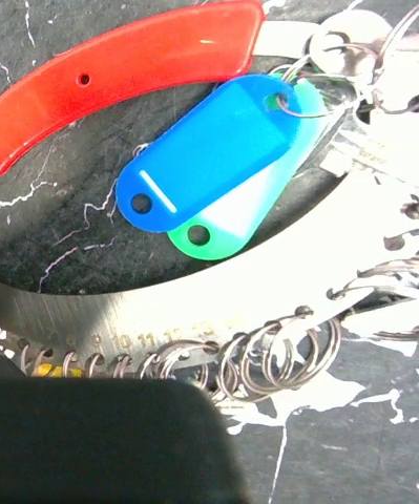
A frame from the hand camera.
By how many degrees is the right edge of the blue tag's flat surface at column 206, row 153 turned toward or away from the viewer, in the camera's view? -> Toward the viewer by 2 deg
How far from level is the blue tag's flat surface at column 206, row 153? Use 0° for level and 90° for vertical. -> 8 deg
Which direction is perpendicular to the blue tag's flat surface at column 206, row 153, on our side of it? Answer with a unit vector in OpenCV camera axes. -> x=-0.03, y=0.22, z=-0.97
